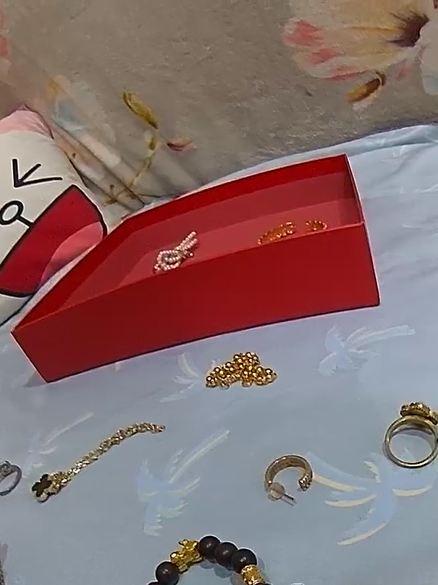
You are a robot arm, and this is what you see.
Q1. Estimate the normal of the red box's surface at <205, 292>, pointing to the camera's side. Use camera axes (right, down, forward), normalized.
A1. [-0.19, 0.46, -0.86]

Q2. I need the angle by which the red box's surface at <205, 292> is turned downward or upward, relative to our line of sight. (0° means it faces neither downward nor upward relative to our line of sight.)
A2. Down by 28°.

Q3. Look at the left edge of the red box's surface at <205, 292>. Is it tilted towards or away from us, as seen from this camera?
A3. Away.

